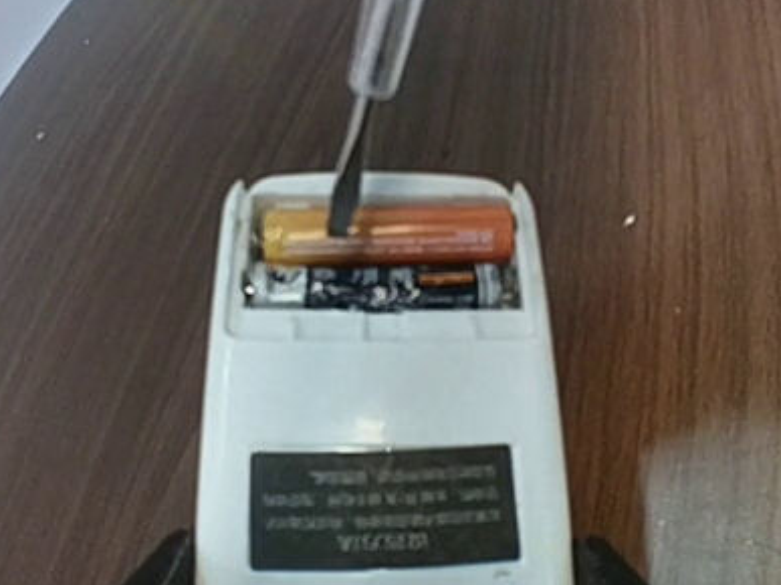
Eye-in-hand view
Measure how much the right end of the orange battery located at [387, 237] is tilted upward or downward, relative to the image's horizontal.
Upward by 2 deg
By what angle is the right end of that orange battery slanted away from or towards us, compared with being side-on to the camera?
Away from us by 3 deg
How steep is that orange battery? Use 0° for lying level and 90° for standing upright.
27 deg
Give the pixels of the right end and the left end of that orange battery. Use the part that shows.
[513, 232] and [261, 243]
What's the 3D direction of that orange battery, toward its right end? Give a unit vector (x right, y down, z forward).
x=1.00, y=-0.05, z=0.05
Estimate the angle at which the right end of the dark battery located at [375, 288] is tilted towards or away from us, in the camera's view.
Away from us by 2 deg
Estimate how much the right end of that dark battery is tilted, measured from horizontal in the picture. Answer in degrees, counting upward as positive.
-1
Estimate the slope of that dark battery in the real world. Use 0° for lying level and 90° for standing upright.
30 deg
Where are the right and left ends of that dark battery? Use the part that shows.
[503, 289] and [247, 286]
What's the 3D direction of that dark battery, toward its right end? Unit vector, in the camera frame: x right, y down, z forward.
x=1.00, y=0.01, z=0.06
